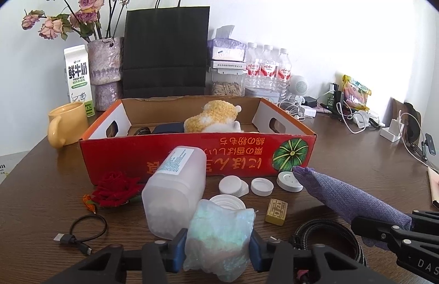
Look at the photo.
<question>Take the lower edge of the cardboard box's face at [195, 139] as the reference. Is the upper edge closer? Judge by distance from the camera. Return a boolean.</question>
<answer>True</answer>
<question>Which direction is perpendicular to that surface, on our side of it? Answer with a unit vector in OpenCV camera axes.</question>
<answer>[0.19, 0.47, -0.86]</answer>
